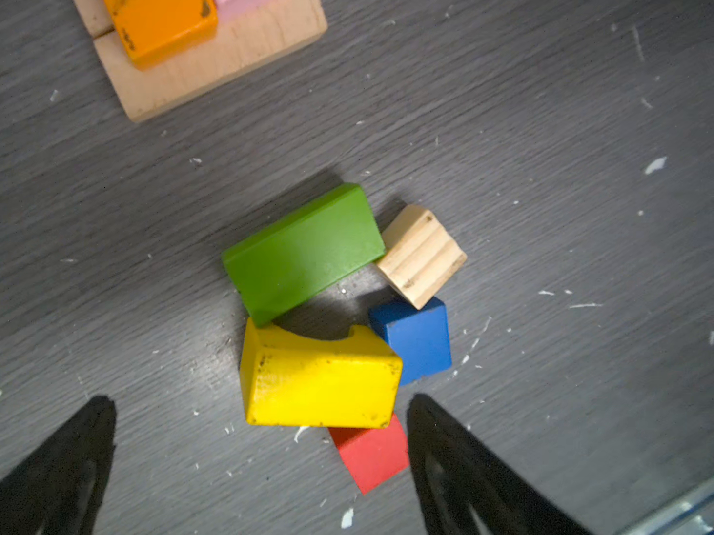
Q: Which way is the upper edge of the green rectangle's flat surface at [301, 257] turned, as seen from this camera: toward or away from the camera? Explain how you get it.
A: Normal (right, down, forward): x=0.43, y=0.30, z=-0.85
Result: Toward the camera.
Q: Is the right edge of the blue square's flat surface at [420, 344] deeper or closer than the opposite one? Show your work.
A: Normal (right, down, forward): x=0.37, y=0.29, z=-0.88
Result: Deeper.
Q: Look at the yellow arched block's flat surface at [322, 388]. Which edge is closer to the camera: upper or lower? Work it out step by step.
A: Normal (right, down, forward): x=0.43, y=0.28, z=-0.86
Result: The upper edge.
